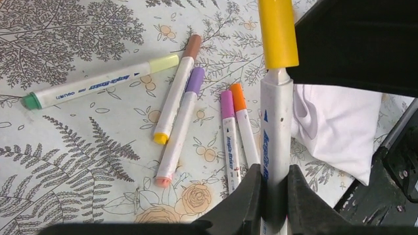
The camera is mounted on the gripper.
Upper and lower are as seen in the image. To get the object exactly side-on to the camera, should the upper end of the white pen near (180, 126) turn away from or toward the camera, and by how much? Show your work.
Ends: upper (199, 67); lower (161, 186)
Axis, lower to upper (right, down, forward): x=0.24, y=-0.87, z=0.44
Result: Turn it toward the camera by 24°
